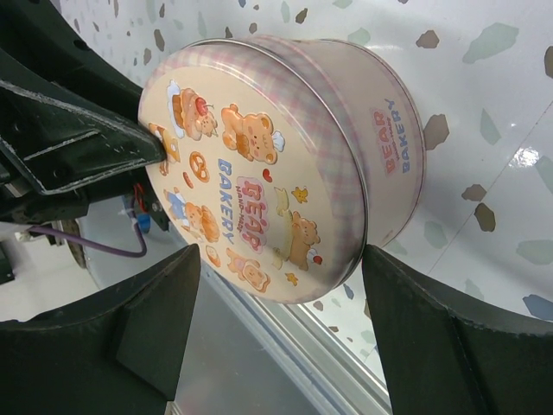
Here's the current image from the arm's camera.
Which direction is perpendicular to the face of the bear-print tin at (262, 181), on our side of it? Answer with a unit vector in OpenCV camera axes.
x=-0.63, y=0.43, z=-0.64
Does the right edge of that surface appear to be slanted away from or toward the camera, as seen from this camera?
toward
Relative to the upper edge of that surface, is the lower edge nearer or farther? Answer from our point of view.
farther
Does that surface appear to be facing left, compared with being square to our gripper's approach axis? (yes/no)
yes
